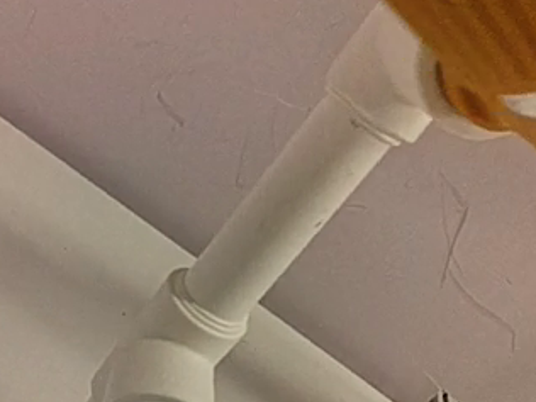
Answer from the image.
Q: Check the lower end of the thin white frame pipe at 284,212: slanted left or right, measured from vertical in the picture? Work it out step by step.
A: Ends: lower 207,311; upper 361,114
Result: left
